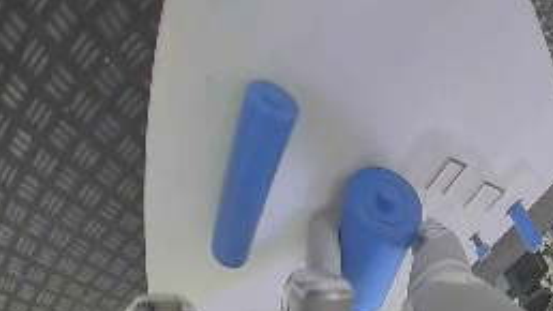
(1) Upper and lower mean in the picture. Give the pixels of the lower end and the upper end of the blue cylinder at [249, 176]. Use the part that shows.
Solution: [224, 265] and [281, 88]
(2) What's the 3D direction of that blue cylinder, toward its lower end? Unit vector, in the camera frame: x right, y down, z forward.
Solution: x=-0.37, y=0.78, z=0.50
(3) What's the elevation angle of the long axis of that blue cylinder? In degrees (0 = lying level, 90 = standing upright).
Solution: 0°
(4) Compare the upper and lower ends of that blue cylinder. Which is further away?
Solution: Lower
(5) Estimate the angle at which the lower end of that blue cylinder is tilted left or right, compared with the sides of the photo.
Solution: Left by 18°
